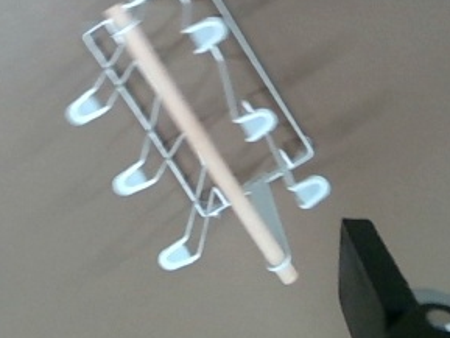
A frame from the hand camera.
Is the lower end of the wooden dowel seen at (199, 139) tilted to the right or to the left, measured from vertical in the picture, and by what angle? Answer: 33° to the right
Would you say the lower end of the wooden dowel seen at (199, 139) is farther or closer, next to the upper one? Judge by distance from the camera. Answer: farther
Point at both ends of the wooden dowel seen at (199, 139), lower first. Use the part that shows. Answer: (292, 282) and (112, 6)
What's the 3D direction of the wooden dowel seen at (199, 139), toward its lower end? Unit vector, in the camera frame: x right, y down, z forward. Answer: (0.52, 0.78, 0.34)
